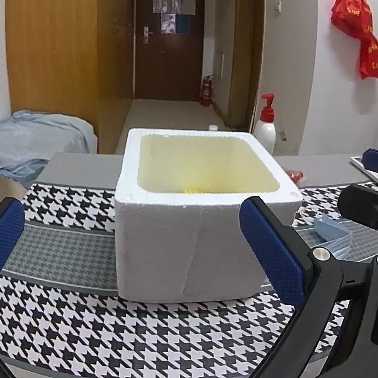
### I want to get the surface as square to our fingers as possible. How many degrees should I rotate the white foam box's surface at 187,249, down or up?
Turn it 4 degrees up

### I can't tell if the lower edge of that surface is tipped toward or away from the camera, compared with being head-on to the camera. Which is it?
Away

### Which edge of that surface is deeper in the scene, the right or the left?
Right

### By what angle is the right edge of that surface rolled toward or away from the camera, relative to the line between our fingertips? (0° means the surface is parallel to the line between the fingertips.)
4 degrees toward

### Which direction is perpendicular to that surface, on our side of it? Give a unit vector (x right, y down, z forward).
(0.13, 0.56, -0.82)

